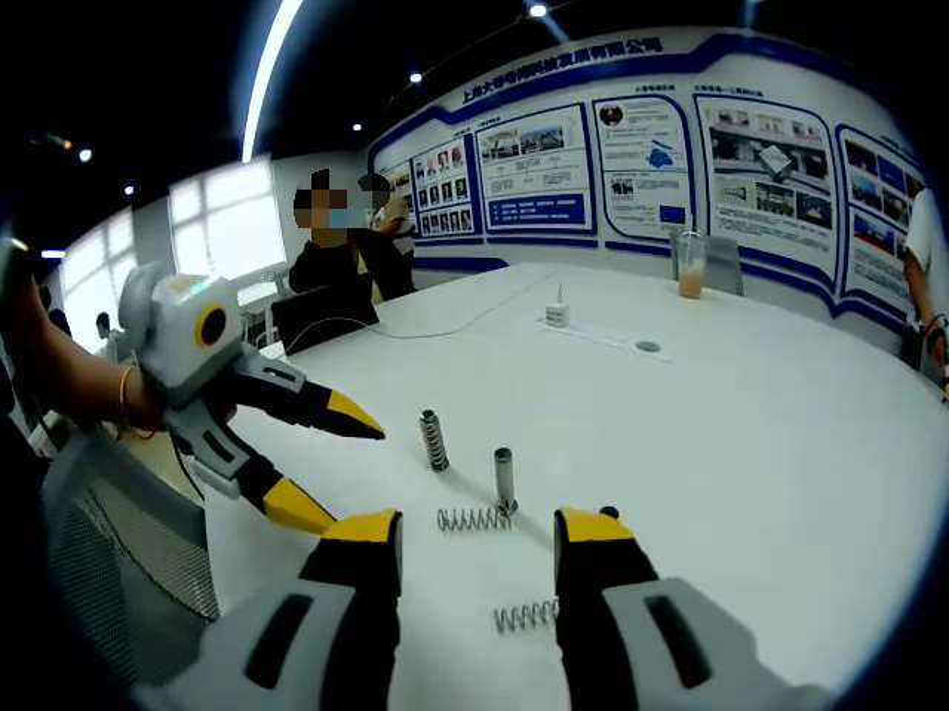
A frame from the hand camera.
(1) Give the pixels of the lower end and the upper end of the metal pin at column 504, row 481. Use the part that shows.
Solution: column 507, row 514 and column 502, row 447
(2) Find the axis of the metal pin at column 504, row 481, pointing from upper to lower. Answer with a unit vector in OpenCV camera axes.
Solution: x=0.11, y=0.91, z=0.40
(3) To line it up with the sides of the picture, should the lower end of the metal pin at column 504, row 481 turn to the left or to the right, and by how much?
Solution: Turn it left by 5 degrees
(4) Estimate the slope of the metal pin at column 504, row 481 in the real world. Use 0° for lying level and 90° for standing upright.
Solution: 89 degrees
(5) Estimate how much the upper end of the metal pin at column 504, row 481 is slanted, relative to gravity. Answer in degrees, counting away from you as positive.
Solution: 1
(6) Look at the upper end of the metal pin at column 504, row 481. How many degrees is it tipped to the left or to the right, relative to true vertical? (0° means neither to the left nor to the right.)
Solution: Left by 1 degree
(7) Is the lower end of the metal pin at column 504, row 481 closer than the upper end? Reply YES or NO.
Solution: NO
